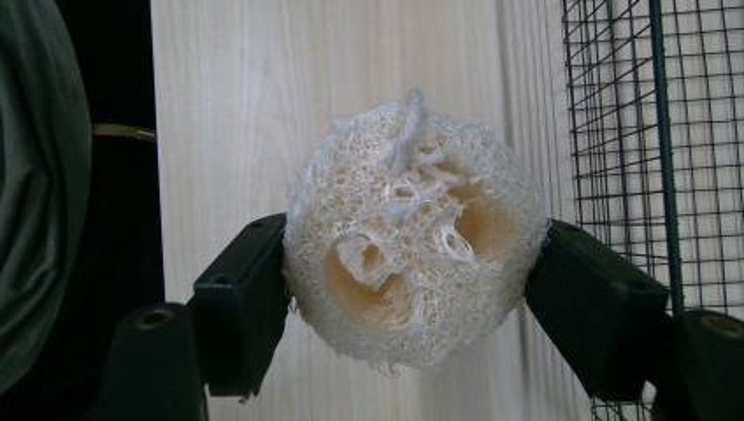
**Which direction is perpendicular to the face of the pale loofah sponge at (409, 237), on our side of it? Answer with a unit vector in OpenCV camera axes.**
x=0.11, y=0.12, z=-0.99

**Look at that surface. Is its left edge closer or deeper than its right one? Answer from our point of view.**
Closer.

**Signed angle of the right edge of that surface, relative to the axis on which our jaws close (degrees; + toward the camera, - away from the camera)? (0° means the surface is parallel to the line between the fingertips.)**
-6

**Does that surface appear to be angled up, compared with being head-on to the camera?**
No.

